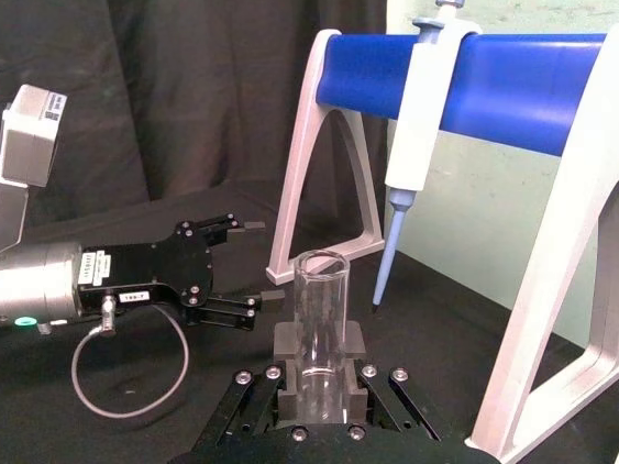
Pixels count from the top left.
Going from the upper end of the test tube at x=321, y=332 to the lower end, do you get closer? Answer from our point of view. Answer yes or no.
no
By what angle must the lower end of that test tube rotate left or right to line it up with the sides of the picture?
0 degrees
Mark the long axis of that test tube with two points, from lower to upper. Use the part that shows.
x=321, y=423 and x=321, y=250
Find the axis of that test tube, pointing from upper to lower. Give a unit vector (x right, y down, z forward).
(0.01, 0.94, 0.33)
